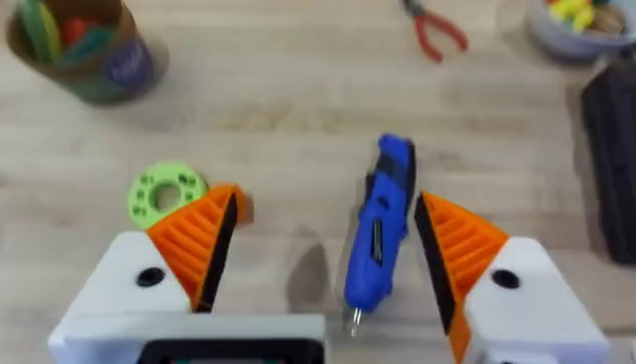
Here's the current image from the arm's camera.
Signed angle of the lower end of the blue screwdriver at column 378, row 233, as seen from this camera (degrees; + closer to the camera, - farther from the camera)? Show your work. Ends: lower column 352, row 335; upper column 403, row 137
Axis, upper to lower (right, down, forward): x=-0.30, y=0.89, z=-0.35
Result: 17
